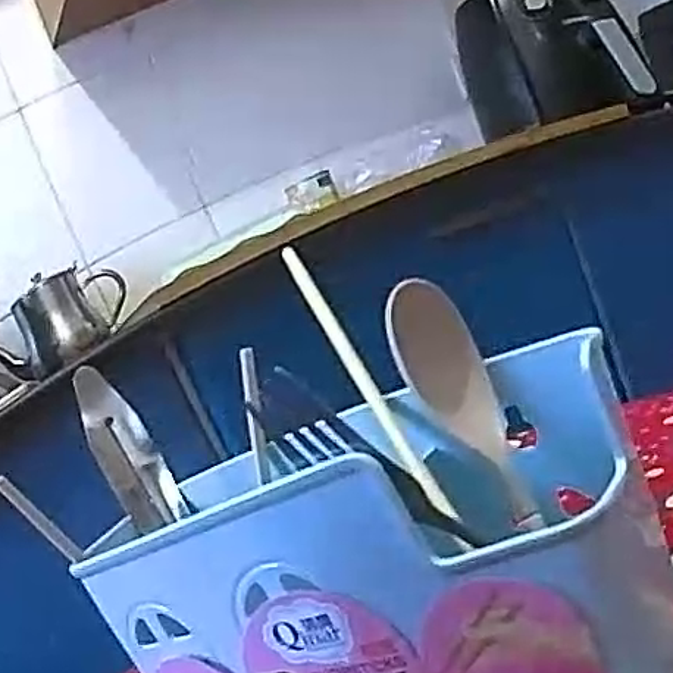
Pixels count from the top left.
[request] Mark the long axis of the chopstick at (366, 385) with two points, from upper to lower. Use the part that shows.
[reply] (284, 247) and (450, 523)
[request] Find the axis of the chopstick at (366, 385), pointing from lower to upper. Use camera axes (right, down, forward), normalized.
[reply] (-0.39, -0.63, 0.67)
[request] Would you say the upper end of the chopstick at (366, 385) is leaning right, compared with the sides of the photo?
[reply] no
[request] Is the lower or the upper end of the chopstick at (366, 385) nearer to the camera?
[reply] lower
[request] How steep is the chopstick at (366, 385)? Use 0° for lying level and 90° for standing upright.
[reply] 45°
